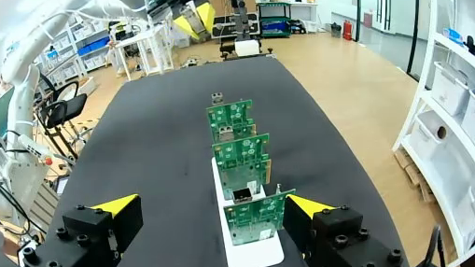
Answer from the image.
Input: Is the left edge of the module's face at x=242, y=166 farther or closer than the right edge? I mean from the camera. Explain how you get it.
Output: Normal (right, down, forward): x=0.20, y=0.63, z=-0.75
Result: Closer
